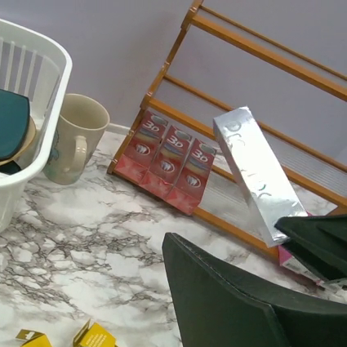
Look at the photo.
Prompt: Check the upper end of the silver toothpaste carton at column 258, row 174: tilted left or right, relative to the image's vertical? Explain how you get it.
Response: Ends: upper column 228, row 111; lower column 290, row 241
Result: left

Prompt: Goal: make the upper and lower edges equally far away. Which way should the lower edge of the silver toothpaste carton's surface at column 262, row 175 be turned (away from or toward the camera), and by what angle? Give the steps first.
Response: Normal (right, down, forward): [0.01, -0.35, -0.93]
Result: turn it 21° away from the camera

